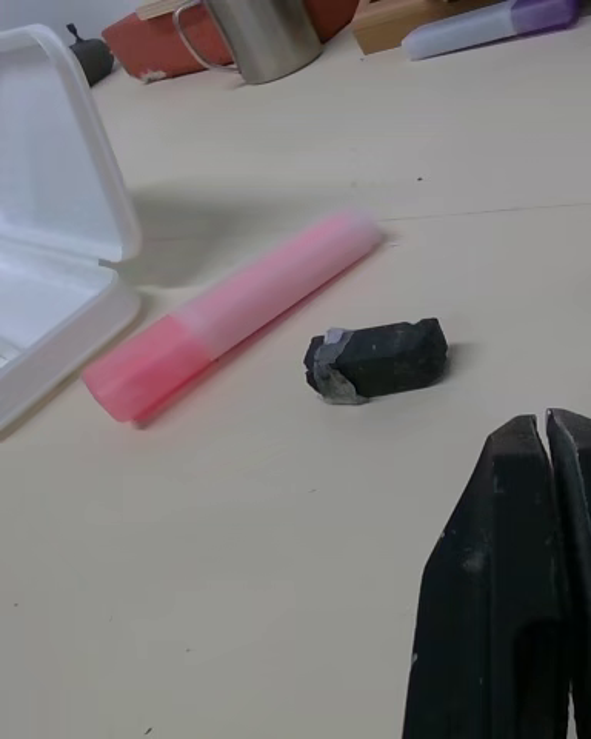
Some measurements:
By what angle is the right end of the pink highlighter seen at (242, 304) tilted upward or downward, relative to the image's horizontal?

35 degrees up.

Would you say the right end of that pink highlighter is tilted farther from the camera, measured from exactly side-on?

Yes.

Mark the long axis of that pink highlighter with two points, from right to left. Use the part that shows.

(370, 216) and (99, 403)

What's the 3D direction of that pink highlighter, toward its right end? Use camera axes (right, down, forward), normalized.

(0.76, -0.62, 0.19)

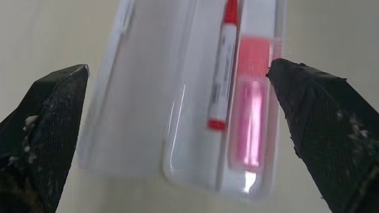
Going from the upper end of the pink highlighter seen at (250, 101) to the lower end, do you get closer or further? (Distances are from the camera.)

Closer.

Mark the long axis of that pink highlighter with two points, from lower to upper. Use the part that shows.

(247, 170) and (253, 37)

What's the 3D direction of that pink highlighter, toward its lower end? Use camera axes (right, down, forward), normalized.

(-0.13, 0.98, -0.15)

